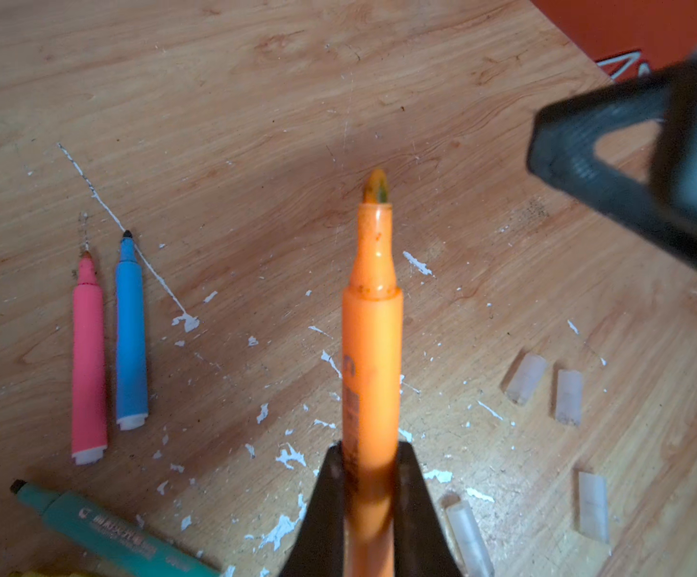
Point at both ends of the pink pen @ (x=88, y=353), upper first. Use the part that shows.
(x=88, y=251) and (x=87, y=464)
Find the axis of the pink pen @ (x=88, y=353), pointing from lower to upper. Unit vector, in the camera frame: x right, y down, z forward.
(-0.27, -0.91, 0.32)
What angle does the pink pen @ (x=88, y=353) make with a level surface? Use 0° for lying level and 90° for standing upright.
1 degree
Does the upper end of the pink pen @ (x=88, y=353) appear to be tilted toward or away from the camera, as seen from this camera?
away
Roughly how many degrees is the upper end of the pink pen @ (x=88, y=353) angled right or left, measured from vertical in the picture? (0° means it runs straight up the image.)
0 degrees
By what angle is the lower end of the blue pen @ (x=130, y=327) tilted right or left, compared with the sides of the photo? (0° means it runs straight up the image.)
2 degrees right
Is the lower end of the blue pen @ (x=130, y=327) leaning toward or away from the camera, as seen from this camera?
toward
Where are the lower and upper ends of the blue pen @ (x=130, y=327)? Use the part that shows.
(x=133, y=428) and (x=127, y=230)
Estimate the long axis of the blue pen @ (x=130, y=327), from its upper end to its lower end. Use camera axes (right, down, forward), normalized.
(0.25, 0.92, -0.31)
